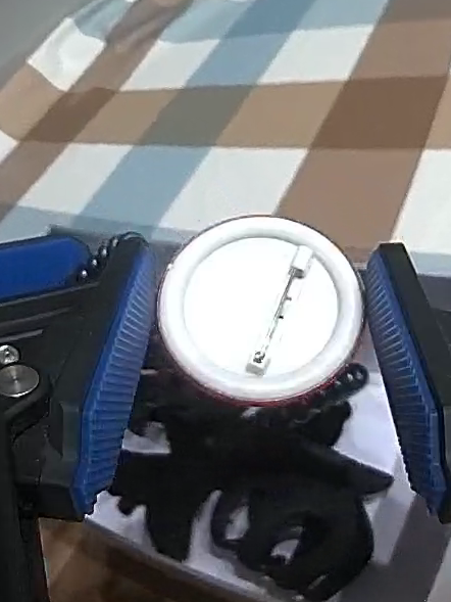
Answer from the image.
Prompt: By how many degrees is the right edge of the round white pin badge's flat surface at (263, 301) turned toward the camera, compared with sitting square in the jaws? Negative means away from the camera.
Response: -2

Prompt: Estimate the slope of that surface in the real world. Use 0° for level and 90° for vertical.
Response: 31 degrees

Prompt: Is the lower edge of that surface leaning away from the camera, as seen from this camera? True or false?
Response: false

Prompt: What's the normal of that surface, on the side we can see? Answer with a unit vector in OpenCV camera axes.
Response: [-0.02, -0.29, -0.96]

